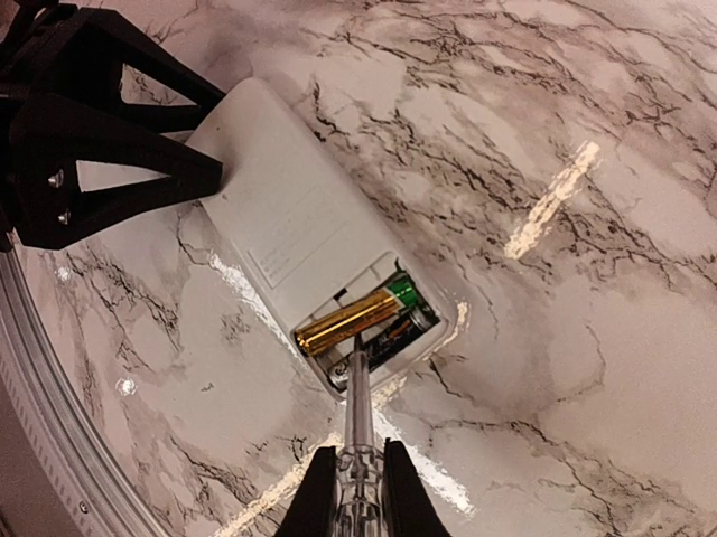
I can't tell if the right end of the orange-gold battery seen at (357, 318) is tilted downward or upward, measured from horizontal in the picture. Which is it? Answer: up
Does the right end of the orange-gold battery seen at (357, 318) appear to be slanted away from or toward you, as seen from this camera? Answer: toward
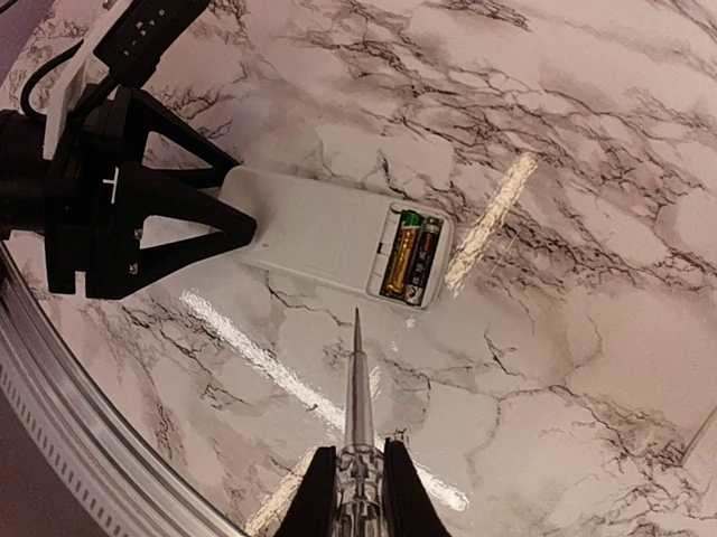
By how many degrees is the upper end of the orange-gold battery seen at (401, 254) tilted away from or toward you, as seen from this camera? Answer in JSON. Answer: {"direction": "away", "degrees": 6}
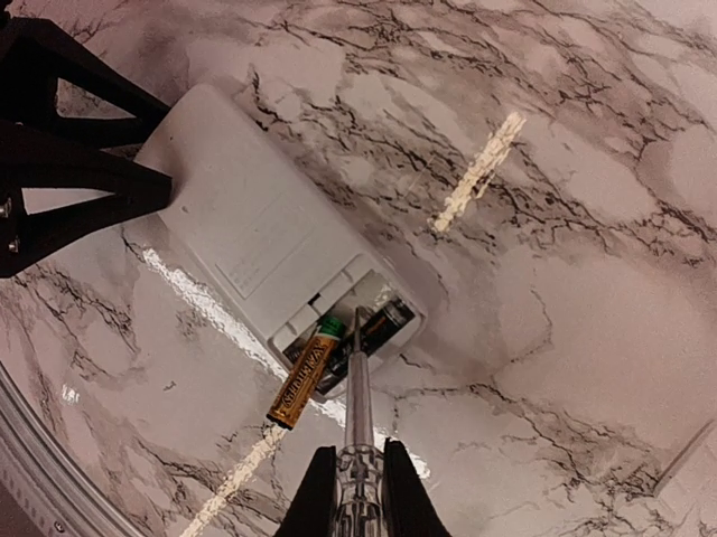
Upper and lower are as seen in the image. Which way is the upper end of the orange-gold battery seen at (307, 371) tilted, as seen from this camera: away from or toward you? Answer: away
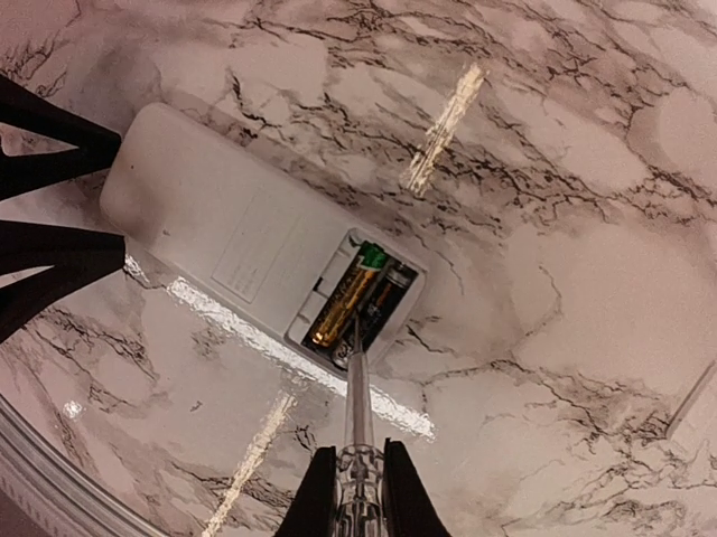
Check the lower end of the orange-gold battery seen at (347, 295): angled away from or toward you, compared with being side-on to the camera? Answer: away
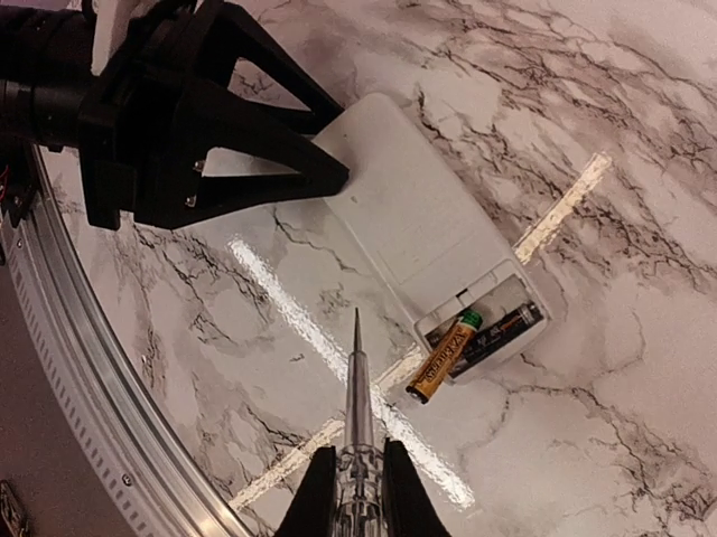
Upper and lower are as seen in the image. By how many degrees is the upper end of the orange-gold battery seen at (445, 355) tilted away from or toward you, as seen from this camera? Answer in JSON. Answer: {"direction": "away", "degrees": 21}
